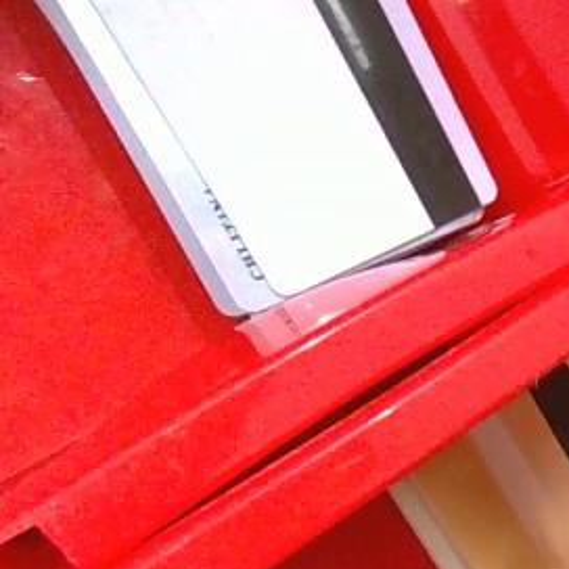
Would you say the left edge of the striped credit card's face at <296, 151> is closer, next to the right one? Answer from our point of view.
Yep
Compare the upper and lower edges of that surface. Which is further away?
Upper
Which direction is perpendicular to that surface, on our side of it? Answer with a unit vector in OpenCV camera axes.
[0.20, -0.17, -0.96]
